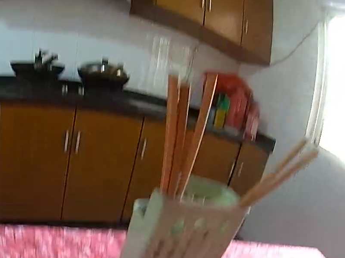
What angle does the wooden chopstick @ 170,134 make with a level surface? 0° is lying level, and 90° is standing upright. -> 60°.
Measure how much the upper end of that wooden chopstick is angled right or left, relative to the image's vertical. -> 5° right.
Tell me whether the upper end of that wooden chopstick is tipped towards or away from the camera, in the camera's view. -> Towards.
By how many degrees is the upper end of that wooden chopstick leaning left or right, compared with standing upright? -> 9° left.
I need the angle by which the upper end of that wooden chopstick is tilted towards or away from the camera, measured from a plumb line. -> 29° towards.
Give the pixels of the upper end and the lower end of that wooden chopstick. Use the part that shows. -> 173,75 and 164,192
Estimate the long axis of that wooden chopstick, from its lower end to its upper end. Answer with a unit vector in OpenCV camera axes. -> [0.10, -0.82, -0.56]
